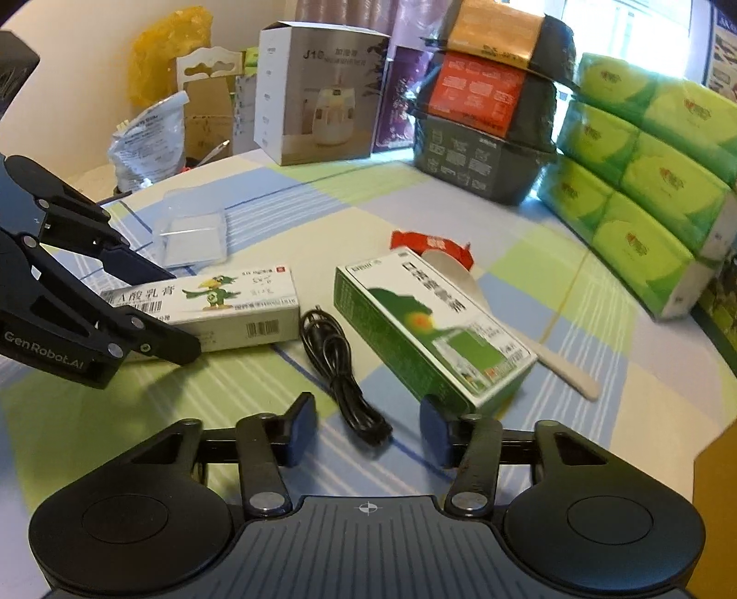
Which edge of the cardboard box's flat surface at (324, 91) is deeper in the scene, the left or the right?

right

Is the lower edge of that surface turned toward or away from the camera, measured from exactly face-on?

away

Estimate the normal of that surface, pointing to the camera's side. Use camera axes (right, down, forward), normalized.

(0.50, 0.63, -0.60)

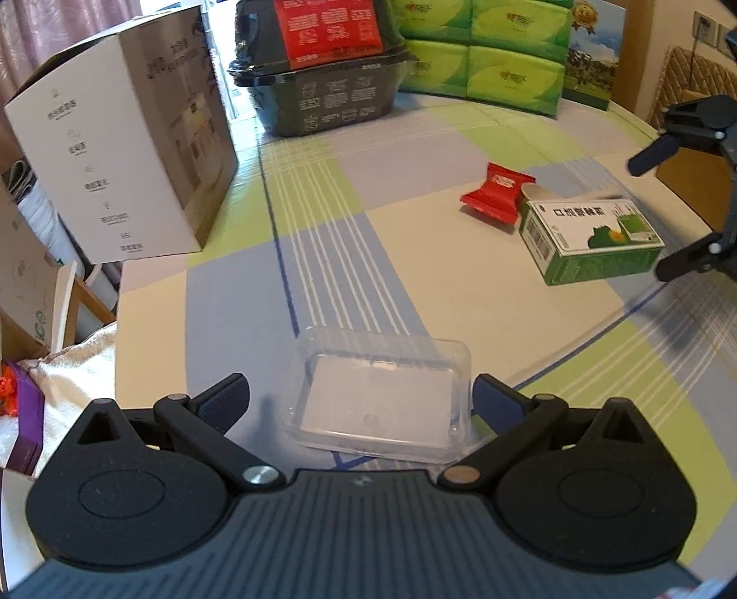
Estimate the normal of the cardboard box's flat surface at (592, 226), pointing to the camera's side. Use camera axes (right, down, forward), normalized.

(-0.06, -0.58, -0.81)

